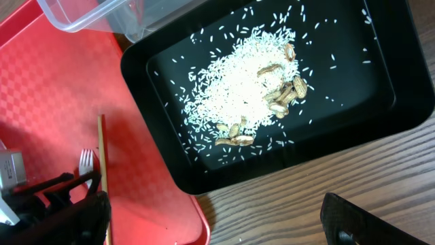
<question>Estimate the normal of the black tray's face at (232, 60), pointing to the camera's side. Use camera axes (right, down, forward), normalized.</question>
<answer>(-0.20, 0.23, -0.95)</answer>
